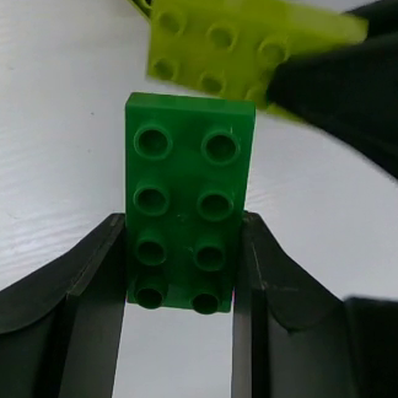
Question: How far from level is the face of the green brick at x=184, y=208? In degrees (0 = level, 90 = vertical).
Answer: 27°

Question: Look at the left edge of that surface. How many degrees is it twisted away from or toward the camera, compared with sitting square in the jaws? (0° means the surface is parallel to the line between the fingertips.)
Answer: 5° away

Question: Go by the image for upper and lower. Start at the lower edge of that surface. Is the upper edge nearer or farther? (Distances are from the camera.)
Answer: nearer

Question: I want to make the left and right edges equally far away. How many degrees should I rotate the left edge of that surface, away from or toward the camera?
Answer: turn it 7° toward the camera

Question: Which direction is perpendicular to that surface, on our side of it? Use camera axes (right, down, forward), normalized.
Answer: x=-0.07, y=0.49, z=-0.87

